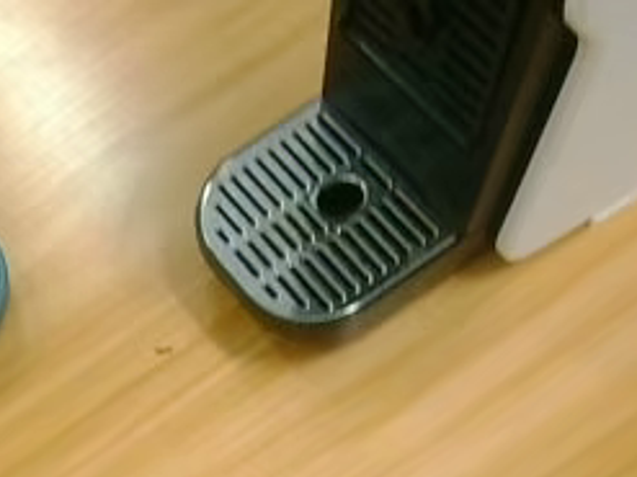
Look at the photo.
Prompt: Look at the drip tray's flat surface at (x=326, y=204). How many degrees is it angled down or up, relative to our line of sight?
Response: 41° up

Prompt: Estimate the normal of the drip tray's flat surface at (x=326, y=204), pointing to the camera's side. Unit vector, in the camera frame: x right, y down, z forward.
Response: x=0.08, y=-0.63, z=-0.77

